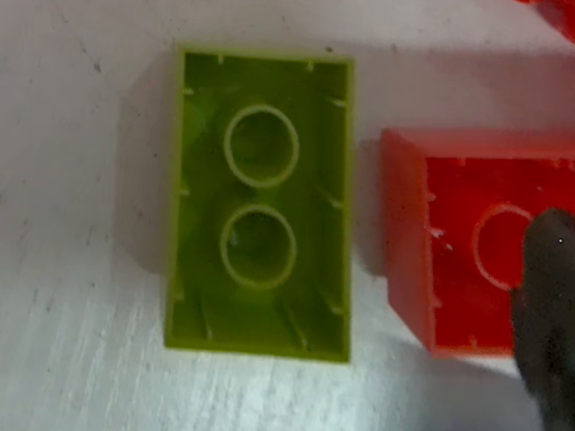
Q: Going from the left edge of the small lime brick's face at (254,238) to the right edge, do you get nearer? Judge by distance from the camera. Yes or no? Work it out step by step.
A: Normal (right, down, forward): (0.20, 0.36, -0.91)
Result: no
